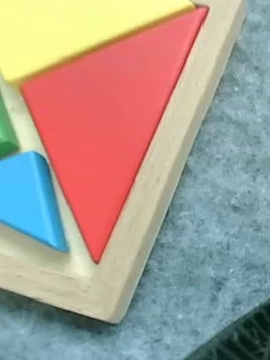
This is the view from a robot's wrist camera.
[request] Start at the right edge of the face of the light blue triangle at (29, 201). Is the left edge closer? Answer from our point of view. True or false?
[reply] False.
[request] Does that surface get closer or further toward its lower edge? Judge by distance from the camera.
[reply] Closer.
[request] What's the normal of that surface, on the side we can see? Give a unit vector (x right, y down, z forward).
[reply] [-0.37, -0.29, -0.88]
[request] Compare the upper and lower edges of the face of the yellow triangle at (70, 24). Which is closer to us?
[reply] Lower.
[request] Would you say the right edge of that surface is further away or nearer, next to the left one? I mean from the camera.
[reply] Nearer.
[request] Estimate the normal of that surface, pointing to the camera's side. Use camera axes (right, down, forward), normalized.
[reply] [-0.34, -0.31, -0.89]
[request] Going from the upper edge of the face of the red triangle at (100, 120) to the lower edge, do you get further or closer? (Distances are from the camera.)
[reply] Closer.
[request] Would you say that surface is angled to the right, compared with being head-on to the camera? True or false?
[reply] False.
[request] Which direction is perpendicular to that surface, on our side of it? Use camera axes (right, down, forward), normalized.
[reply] [-0.33, -0.30, -0.90]
